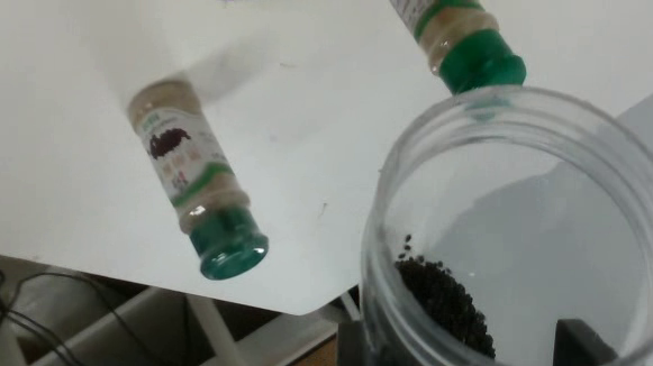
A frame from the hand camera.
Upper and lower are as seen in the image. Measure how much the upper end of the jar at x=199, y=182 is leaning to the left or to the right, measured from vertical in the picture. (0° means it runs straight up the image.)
Left by 25°.
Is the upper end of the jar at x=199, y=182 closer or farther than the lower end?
Farther.
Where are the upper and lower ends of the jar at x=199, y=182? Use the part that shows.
x=154, y=84 and x=242, y=272
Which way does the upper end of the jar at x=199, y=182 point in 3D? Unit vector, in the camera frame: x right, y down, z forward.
x=-0.42, y=-0.81, z=0.40
